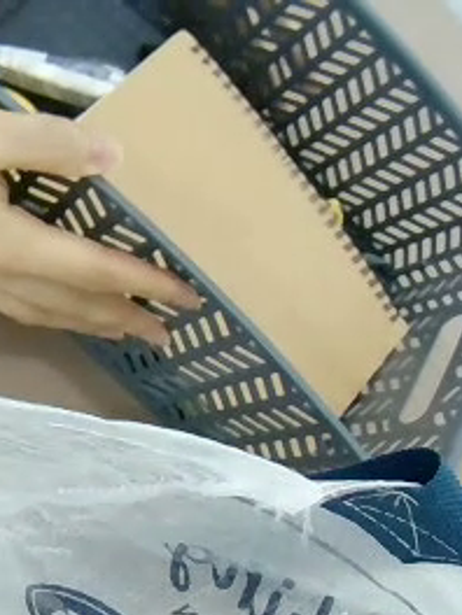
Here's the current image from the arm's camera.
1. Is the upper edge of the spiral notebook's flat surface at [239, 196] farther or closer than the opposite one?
farther
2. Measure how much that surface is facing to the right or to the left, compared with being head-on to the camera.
to the right by 37 deg
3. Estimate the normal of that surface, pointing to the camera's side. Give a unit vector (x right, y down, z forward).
(0.58, -0.07, -0.81)
